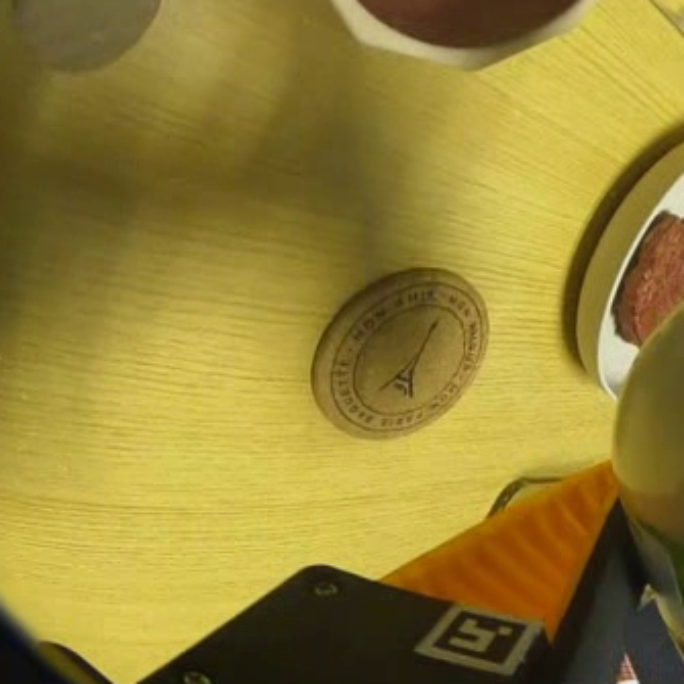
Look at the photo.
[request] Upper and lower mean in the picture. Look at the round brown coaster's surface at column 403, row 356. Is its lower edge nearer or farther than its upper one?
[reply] farther
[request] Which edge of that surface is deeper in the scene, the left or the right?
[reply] the right edge
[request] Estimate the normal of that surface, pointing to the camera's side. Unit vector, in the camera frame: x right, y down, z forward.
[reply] (0.48, 0.48, -0.74)
